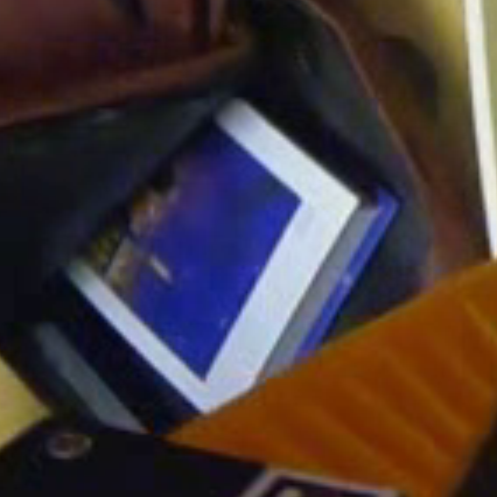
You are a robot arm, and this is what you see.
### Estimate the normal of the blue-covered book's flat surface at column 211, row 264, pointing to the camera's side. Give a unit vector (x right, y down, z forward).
x=-0.66, y=0.11, z=-0.74

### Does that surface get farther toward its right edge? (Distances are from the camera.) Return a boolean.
False

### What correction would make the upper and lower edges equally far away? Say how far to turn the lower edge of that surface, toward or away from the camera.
Turn it 9 deg toward the camera

